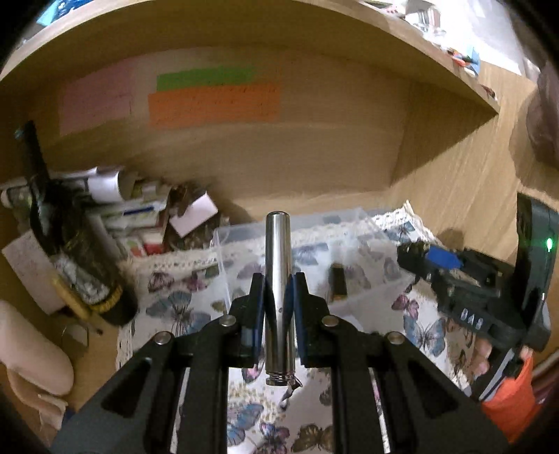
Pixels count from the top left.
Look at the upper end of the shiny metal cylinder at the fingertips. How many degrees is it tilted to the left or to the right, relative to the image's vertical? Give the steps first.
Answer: Ends: upper column 278, row 211; lower column 278, row 385
Result: 0 degrees.
